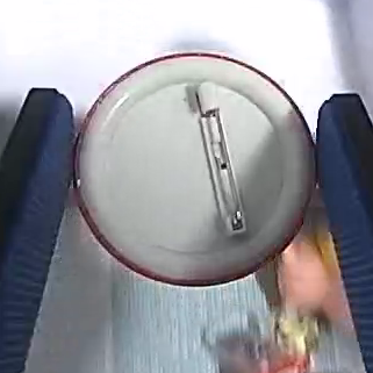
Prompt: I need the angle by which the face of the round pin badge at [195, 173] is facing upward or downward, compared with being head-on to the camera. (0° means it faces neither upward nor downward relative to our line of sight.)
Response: Up by 12 deg.

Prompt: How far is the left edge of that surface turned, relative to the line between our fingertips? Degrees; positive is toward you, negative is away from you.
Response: -2

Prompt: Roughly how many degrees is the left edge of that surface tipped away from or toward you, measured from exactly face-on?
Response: Away by 1 deg.

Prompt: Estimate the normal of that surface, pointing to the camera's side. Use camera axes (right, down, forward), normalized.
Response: (-0.02, -0.19, -0.98)

